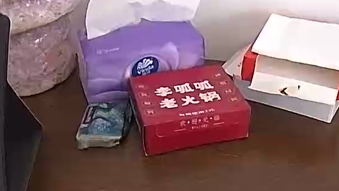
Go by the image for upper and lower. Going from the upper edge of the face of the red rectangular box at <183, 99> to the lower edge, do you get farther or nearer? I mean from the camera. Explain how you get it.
Normal (right, down, forward): x=-0.01, y=-0.87, z=-0.49
Result: nearer
